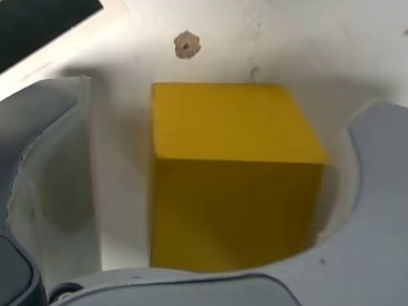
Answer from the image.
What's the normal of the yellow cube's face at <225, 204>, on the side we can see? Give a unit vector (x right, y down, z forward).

[0.02, 0.50, -0.87]

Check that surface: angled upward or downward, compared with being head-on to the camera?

Down

